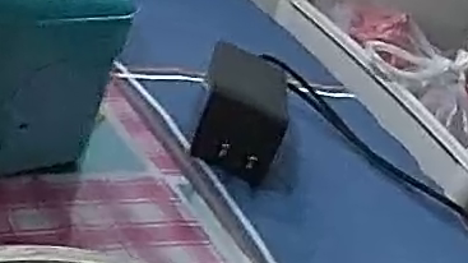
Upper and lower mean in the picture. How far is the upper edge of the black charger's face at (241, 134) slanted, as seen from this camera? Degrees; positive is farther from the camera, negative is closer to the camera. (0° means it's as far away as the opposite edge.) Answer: -24
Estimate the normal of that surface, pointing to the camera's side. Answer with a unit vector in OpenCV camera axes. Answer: x=-0.04, y=0.41, z=-0.91
